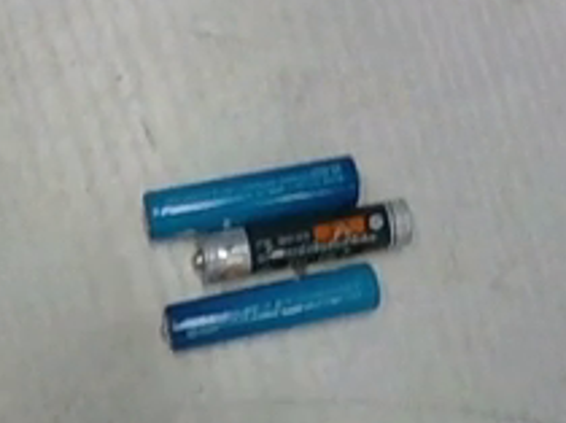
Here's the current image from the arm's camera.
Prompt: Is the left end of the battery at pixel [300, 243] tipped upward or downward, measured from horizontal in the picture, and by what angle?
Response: 10 degrees downward

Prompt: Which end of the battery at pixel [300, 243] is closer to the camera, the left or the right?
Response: The left end

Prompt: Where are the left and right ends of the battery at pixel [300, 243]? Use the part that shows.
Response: [192, 263] and [412, 223]

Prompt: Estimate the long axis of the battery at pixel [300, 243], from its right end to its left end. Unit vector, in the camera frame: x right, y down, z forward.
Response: (-0.97, 0.16, -0.16)

